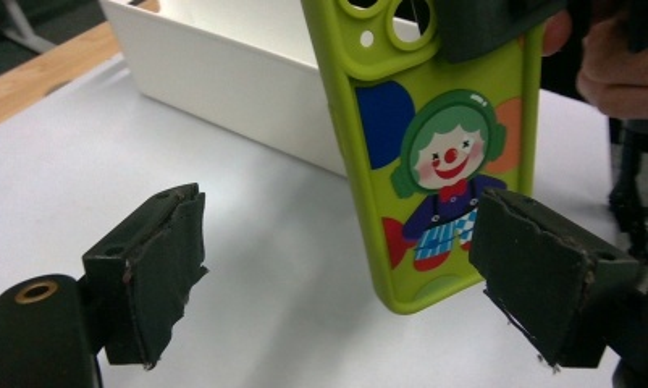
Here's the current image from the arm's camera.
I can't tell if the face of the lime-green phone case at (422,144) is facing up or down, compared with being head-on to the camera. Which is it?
Down

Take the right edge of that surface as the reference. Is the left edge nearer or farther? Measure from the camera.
Nearer

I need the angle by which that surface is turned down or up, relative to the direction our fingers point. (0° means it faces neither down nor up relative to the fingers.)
Down by 11°

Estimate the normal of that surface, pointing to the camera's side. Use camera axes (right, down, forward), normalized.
(0.35, 0.46, -0.82)

